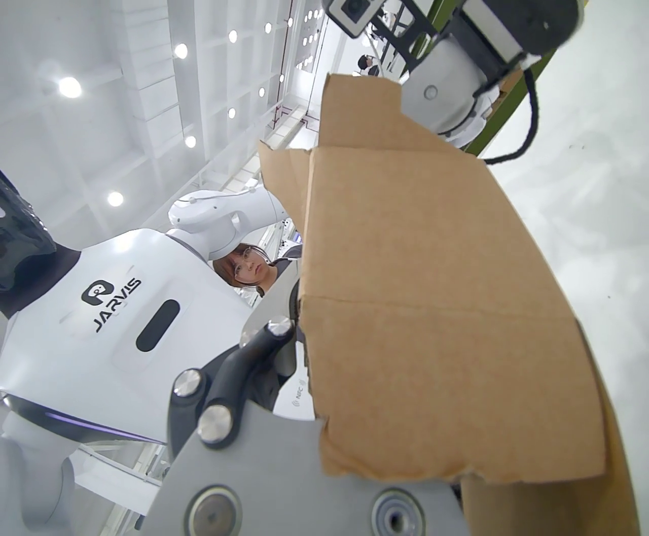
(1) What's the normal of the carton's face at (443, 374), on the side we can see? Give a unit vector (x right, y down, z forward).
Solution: x=0.04, y=-0.40, z=-0.92
